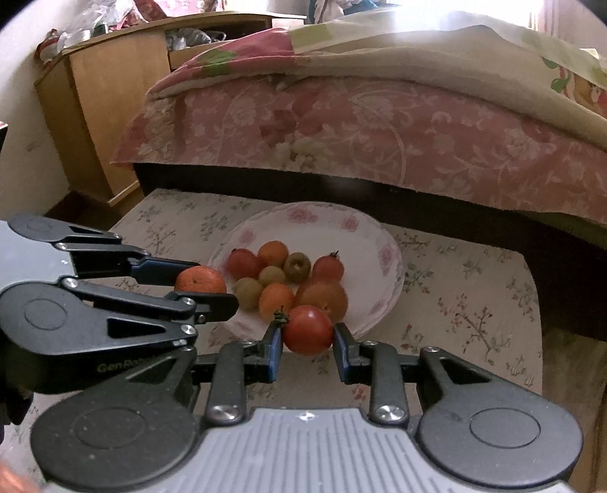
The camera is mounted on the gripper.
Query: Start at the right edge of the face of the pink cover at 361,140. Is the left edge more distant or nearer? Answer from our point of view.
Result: More distant
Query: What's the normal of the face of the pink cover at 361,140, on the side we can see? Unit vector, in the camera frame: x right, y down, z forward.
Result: (-0.42, 0.33, -0.85)
